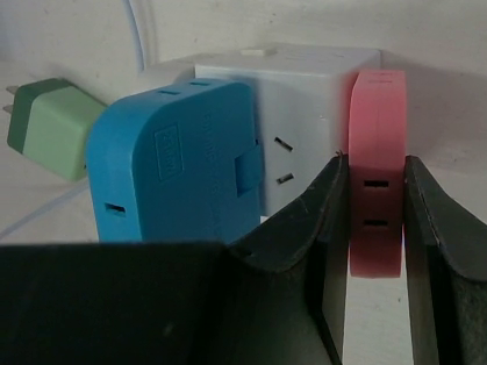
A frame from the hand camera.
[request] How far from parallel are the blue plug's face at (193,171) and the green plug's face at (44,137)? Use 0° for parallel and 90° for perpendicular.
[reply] 82°.
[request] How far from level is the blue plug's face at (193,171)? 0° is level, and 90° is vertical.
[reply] 84°.
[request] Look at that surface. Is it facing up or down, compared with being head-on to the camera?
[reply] Down.
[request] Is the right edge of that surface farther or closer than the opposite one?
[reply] Farther.
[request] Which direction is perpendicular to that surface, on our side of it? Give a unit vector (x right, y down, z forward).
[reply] x=0.80, y=0.14, z=-0.58
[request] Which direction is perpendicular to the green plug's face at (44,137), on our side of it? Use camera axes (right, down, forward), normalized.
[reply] x=-0.47, y=0.39, z=-0.79
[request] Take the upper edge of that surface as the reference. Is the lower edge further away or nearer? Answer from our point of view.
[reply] Further away.
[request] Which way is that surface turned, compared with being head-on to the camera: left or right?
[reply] Left.
